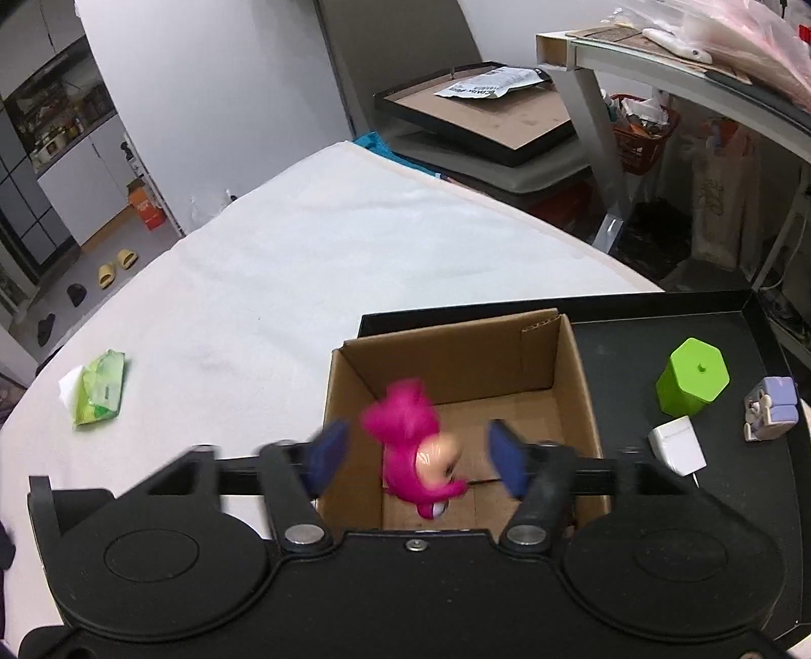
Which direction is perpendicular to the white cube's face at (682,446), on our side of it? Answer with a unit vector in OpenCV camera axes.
(-0.20, -0.56, -0.80)

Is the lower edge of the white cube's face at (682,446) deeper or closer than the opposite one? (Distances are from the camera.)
closer

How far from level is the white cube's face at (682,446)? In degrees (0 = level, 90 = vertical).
3 degrees

